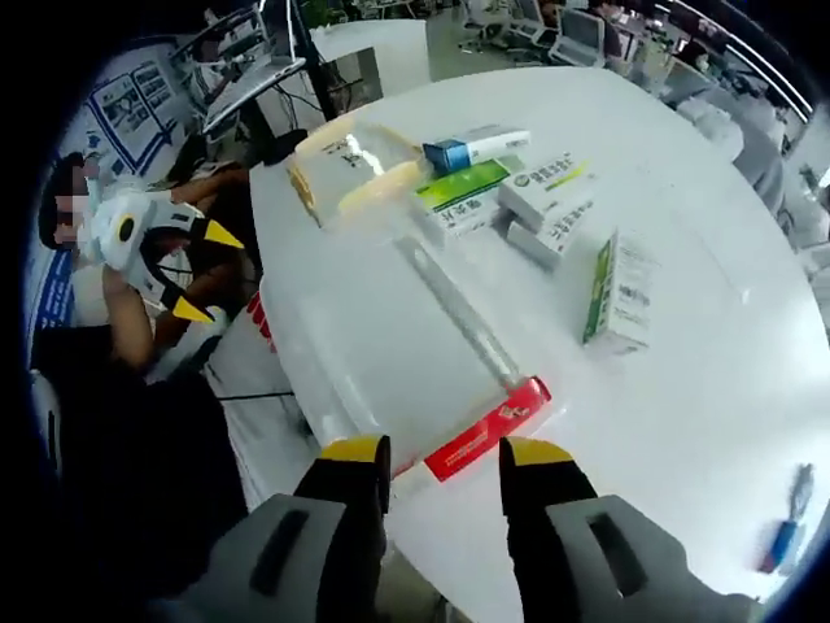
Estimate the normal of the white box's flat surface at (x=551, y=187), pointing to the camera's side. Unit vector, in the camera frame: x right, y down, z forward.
[-0.14, -0.35, -0.93]
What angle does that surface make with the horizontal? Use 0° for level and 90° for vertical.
1°
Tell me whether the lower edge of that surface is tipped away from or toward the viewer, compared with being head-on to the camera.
toward
